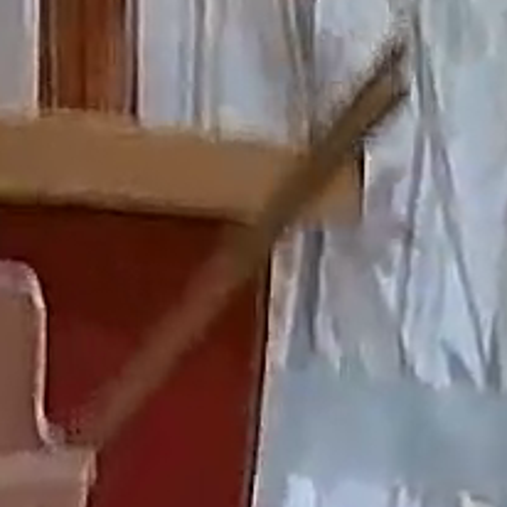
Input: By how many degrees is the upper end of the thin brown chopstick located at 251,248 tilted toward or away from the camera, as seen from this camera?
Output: 3° toward
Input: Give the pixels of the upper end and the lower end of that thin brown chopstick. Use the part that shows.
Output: 416,48 and 80,447
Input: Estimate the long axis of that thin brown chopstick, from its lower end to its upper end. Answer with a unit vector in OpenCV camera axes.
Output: x=0.66, y=-0.75, z=-0.06
